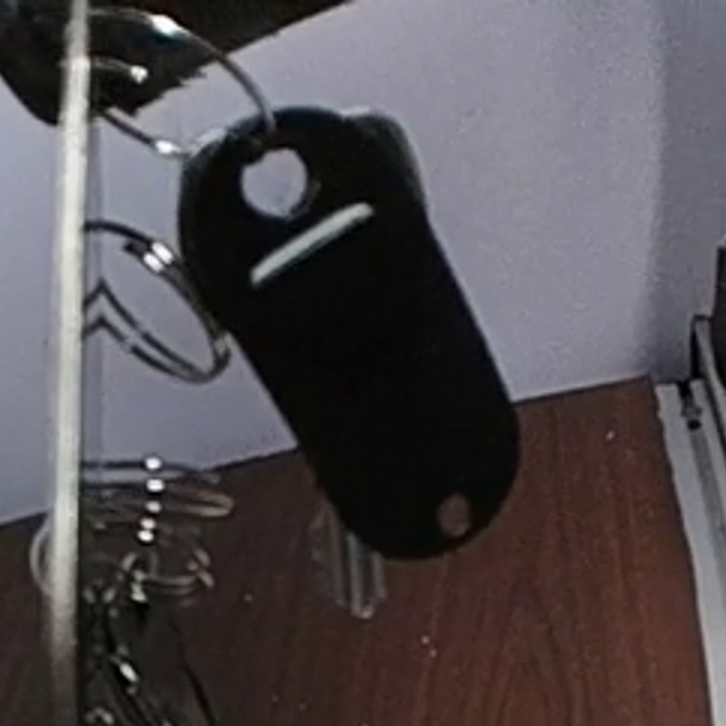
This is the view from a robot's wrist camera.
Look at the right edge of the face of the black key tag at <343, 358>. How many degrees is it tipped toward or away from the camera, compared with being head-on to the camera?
Away from the camera by 6 deg.
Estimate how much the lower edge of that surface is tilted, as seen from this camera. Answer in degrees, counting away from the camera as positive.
16
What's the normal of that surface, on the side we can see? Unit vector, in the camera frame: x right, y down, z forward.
[0.11, 0.28, -0.95]
